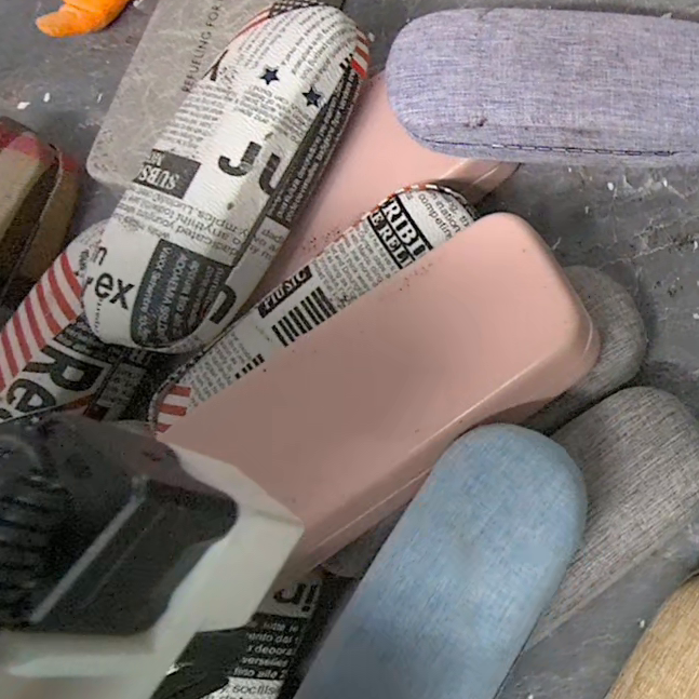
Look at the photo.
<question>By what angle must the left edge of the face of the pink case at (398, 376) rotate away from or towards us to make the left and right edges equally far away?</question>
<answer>turn it towards us by 35°</answer>
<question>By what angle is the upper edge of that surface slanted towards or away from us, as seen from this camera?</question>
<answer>away by 21°</answer>
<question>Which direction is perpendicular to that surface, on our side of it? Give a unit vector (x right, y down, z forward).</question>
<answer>(-0.59, -0.33, -0.74)</answer>
